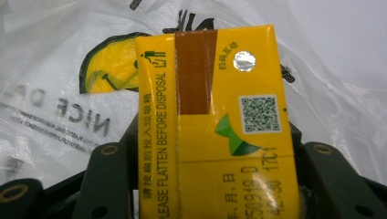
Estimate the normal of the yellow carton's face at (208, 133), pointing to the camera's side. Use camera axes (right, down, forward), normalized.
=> [-0.03, -0.16, -0.99]
